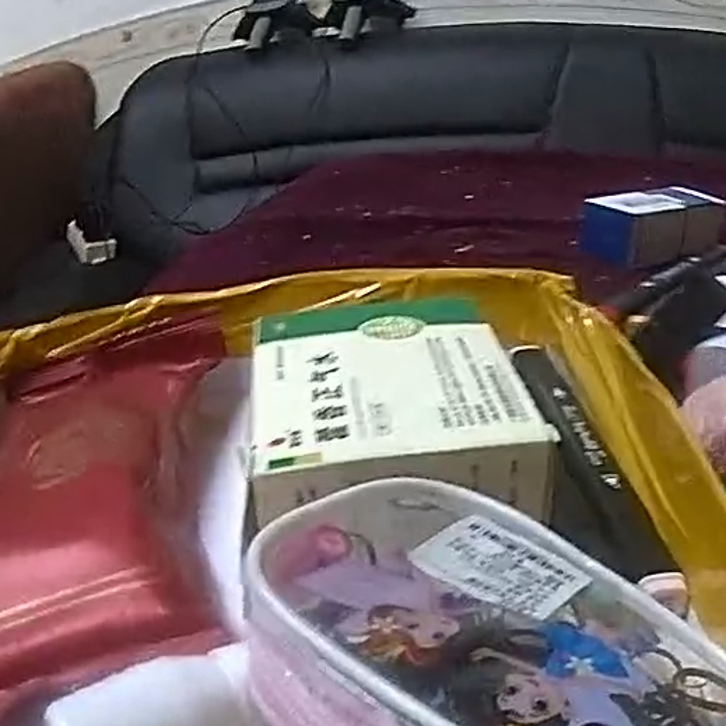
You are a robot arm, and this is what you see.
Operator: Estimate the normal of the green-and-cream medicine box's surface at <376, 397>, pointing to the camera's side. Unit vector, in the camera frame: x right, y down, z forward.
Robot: (-0.04, -0.90, -0.43)
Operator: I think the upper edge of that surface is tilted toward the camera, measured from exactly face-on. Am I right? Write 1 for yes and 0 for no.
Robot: 0
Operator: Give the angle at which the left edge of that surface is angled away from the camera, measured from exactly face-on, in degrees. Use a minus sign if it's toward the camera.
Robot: 4
